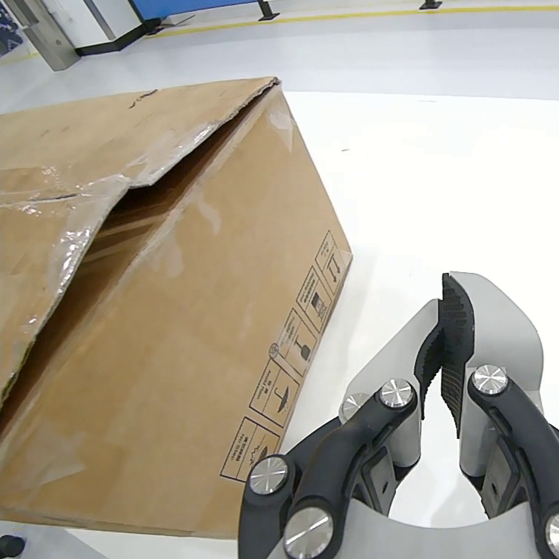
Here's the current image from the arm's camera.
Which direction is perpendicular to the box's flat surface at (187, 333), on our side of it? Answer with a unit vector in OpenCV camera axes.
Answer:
(0.82, 0.03, -0.58)
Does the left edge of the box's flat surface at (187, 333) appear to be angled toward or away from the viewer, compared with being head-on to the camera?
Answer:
Toward the viewer.
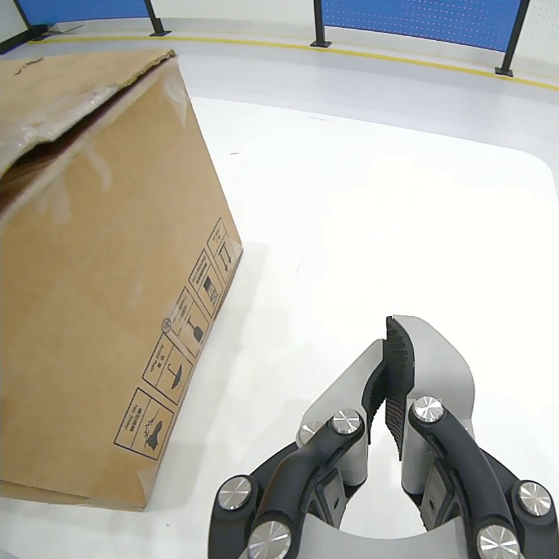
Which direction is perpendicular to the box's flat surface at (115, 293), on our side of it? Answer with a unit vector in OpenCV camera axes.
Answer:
(0.95, 0.08, -0.30)
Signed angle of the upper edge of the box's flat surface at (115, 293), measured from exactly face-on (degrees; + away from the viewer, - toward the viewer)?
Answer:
-6
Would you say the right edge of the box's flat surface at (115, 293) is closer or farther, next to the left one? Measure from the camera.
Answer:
Farther.
